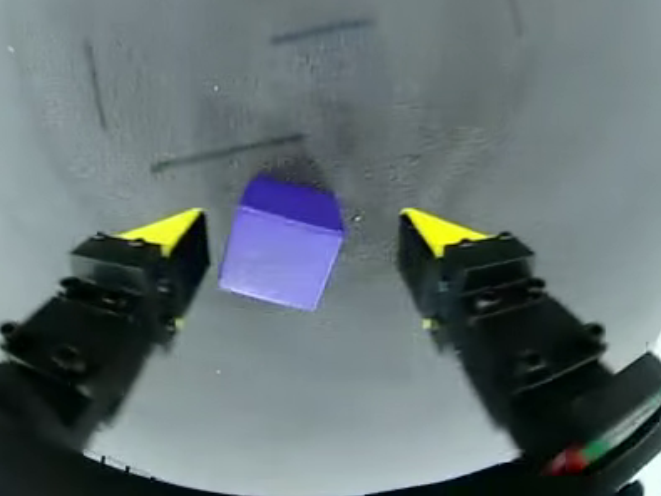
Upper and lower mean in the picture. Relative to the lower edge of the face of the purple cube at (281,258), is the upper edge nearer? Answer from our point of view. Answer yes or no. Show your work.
Normal (right, down, forward): [0.07, 0.48, -0.88]
Result: Yes.
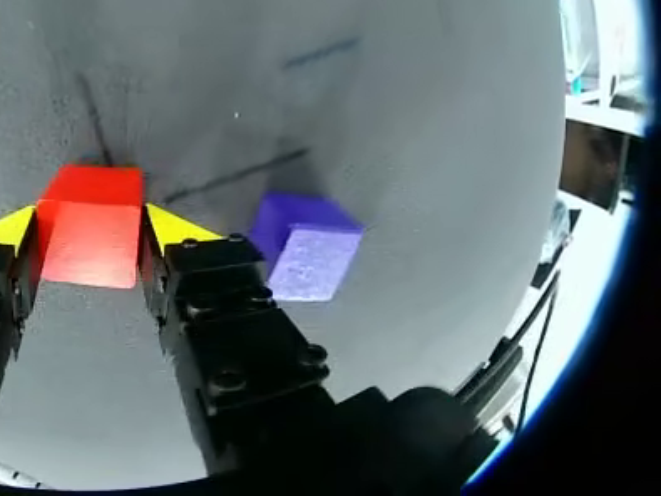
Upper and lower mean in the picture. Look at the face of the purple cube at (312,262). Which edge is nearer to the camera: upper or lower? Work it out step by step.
Normal (right, down, forward): [0.45, 0.50, -0.74]
Result: Upper.
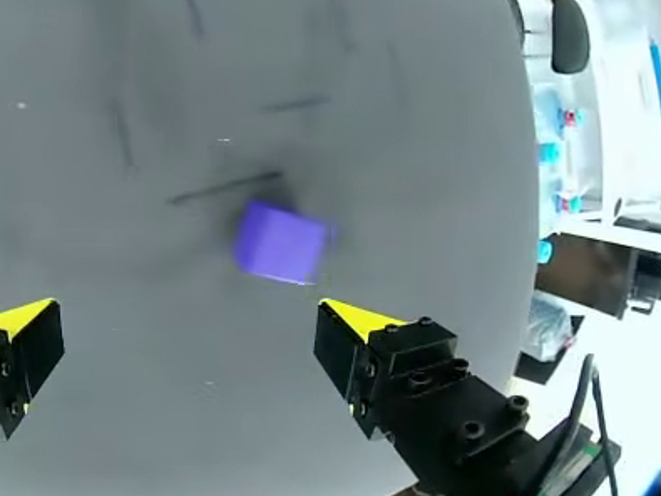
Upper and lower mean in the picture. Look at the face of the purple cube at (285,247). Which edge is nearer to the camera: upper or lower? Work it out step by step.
Normal (right, down, forward): [0.49, 0.25, -0.83]
Result: Upper.
